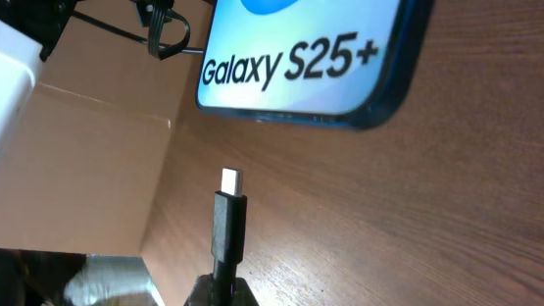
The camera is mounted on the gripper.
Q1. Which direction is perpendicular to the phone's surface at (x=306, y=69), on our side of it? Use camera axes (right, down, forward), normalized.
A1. (-0.72, -0.20, -0.66)

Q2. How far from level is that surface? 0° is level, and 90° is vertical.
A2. 3°

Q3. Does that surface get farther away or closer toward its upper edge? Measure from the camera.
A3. farther away

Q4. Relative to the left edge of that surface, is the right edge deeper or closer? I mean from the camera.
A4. closer

